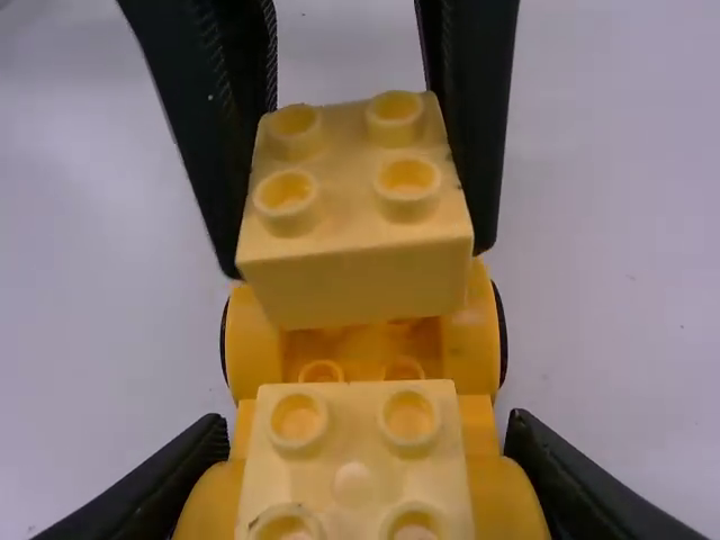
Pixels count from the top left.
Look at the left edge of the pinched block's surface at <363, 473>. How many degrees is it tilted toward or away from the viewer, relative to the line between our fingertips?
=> away by 2 degrees
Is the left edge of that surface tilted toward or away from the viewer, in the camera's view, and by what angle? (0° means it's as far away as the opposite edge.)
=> away by 3 degrees
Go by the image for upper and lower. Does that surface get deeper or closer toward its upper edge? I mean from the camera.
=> deeper
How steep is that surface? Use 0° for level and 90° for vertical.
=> 2 degrees
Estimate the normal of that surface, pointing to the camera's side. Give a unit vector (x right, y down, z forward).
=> (-0.06, -0.61, -0.79)
